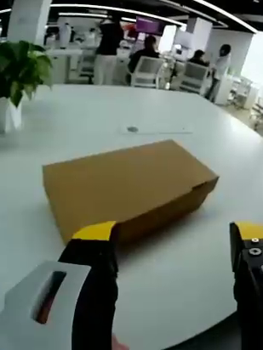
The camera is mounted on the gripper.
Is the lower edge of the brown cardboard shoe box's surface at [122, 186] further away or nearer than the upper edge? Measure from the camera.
nearer

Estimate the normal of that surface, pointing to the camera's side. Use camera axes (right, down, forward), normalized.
x=0.09, y=-0.74, z=-0.67

